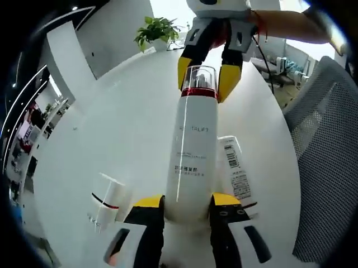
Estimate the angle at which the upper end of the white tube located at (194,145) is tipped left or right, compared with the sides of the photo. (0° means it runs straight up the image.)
Right by 6°.
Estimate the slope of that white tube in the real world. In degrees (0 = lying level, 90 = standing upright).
22°.
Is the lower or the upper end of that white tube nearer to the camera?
Lower.
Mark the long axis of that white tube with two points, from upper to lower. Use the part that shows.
(200,65) and (184,223)
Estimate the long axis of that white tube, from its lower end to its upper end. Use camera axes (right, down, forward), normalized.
x=0.13, y=-0.96, z=0.26
